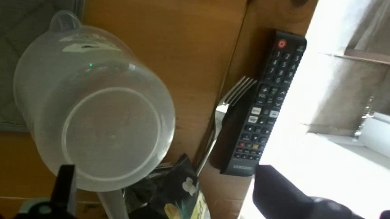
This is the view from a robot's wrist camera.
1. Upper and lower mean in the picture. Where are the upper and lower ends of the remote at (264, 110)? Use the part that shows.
(295, 34) and (236, 179)
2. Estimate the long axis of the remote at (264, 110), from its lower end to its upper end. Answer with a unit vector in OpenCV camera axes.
(0.29, -0.94, -0.20)
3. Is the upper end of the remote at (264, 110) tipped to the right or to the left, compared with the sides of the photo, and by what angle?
To the right by 22 deg.
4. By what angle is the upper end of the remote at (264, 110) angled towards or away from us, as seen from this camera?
Towards us by 9 deg.
